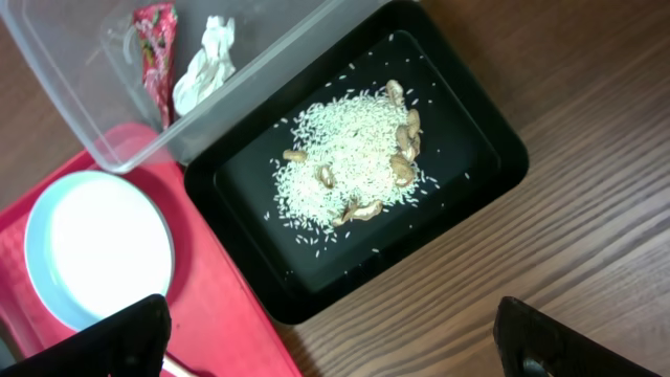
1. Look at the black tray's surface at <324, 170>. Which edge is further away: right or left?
Left.
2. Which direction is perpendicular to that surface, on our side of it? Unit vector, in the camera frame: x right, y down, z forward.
x=-0.16, y=0.08, z=-0.98
